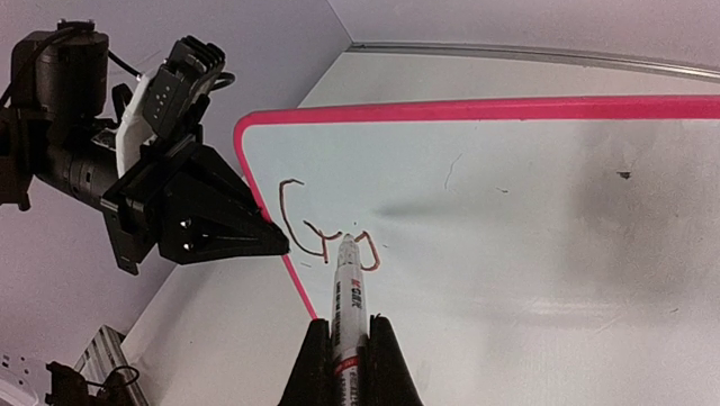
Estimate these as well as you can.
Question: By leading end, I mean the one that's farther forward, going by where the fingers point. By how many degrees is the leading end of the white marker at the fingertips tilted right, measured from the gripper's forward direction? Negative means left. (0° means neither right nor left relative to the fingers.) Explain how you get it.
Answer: Ends: upper (350, 234); lower (347, 405)
Axis, lower to upper (right, down, forward): [-0.02, -0.27, 0.96]
Fingers: [-0.02, -0.59, 0.81]
Result: 0

